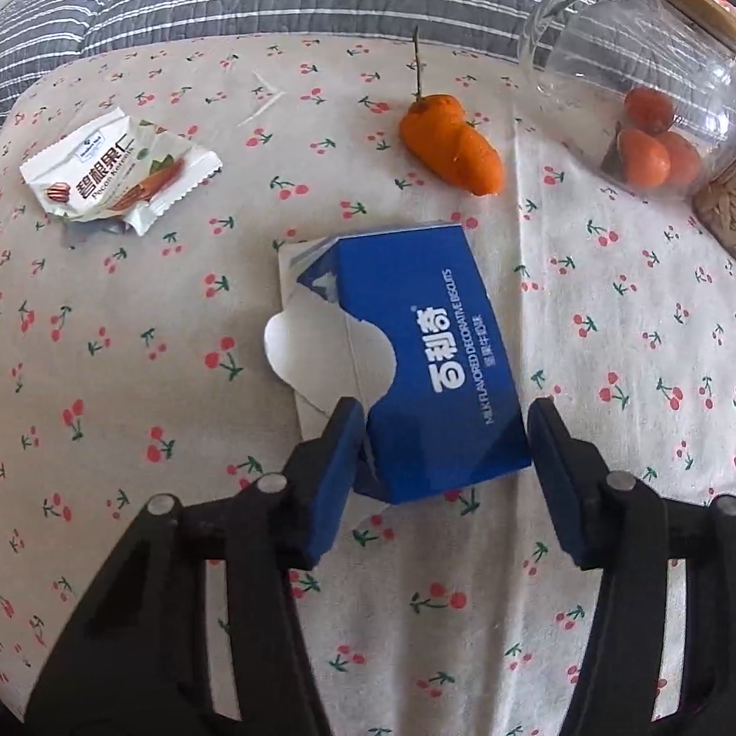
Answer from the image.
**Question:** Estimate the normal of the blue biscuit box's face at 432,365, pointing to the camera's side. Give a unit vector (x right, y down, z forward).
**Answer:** x=0.01, y=-0.28, z=-0.96

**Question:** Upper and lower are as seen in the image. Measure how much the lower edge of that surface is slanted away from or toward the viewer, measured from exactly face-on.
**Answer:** toward by 17 degrees

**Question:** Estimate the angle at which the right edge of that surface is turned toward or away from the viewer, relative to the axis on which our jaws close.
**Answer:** away by 10 degrees

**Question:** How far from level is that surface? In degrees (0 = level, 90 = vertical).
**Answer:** 2 degrees

